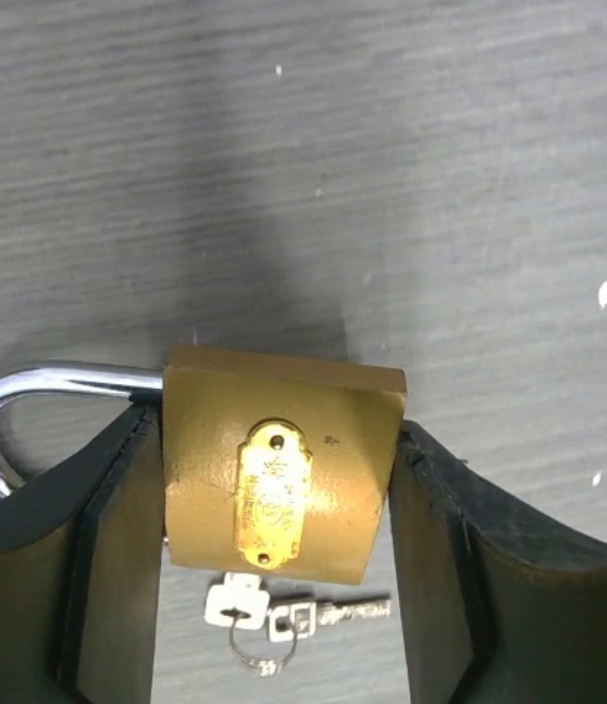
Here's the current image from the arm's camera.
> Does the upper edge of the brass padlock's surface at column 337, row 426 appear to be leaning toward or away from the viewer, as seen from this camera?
toward
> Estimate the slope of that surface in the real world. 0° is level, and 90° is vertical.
9 degrees
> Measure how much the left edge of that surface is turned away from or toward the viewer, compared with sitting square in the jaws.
away by 2 degrees
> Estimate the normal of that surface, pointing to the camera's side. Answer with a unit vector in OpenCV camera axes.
[-0.02, 0.40, -0.92]
